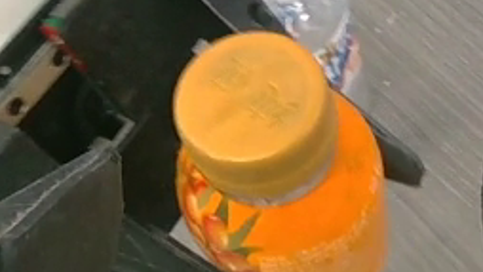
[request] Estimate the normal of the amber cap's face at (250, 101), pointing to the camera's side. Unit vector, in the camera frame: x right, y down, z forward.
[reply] [-0.21, -0.46, -0.86]
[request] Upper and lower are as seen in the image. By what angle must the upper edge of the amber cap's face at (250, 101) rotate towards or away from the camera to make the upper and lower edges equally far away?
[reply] turn it towards the camera by 30 degrees
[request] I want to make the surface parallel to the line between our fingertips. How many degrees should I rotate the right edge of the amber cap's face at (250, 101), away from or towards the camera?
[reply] turn it away from the camera by 8 degrees
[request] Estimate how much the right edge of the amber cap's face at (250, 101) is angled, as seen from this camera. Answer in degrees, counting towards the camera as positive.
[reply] 13
